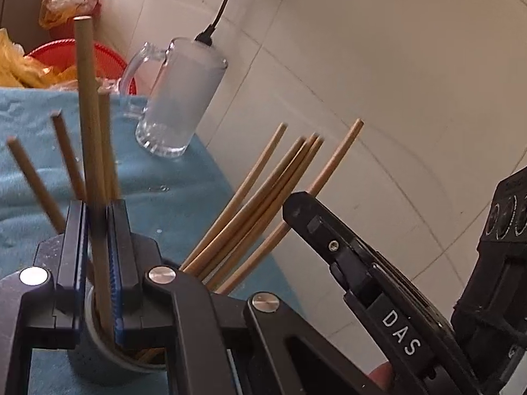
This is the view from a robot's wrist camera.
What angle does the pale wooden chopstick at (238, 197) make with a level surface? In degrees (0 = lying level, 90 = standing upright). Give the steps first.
Ends: lower (184, 267); upper (285, 123)
Axis, upper to lower (right, down, forward): (-0.57, 0.82, -0.04)
Up: (0.55, -0.63, -0.55)
Result: 54°.
